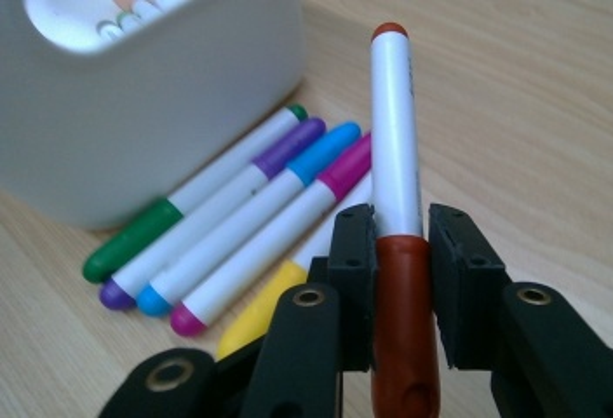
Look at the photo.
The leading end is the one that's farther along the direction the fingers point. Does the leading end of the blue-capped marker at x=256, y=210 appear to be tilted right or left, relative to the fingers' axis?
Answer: Right.
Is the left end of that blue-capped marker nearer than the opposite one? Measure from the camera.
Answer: Yes.
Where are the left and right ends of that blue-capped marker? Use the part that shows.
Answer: x=142, y=311 and x=356, y=124
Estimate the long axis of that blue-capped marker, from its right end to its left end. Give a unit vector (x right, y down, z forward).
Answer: x=-0.70, y=0.66, z=-0.27
